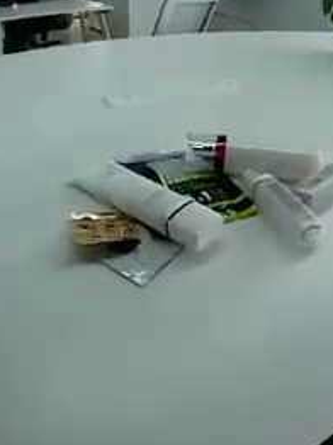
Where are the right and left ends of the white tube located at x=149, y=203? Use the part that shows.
x=219, y=237 and x=80, y=168
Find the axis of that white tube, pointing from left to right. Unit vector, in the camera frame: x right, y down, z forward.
[0.72, 0.37, -0.59]
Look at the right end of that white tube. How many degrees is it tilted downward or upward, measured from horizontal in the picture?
26° downward
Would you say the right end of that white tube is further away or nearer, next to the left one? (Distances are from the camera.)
nearer
